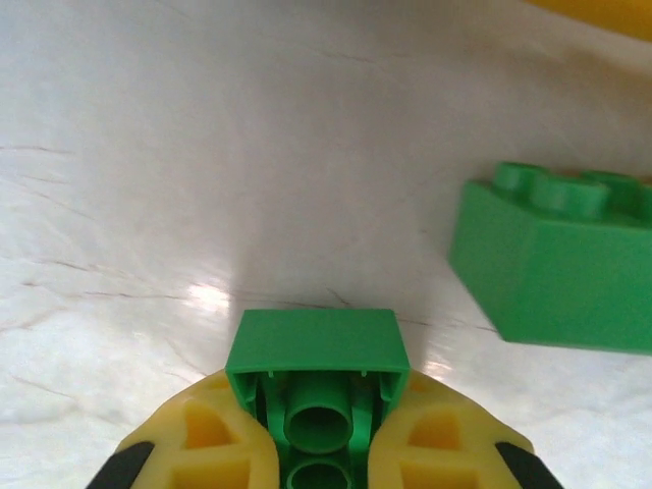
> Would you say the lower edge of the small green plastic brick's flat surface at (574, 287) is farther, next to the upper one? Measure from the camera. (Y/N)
Y
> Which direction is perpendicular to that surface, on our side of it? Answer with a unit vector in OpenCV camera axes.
[-0.04, 0.33, -0.94]
